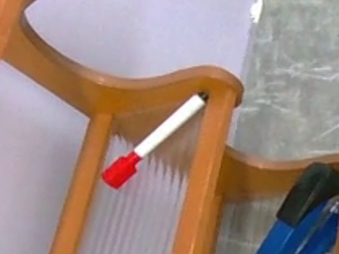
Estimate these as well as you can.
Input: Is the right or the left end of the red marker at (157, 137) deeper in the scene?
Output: The left end.
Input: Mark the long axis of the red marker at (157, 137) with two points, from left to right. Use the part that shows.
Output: (107, 182) and (205, 93)
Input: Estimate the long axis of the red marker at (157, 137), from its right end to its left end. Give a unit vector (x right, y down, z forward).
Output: (-0.70, 0.69, 0.19)
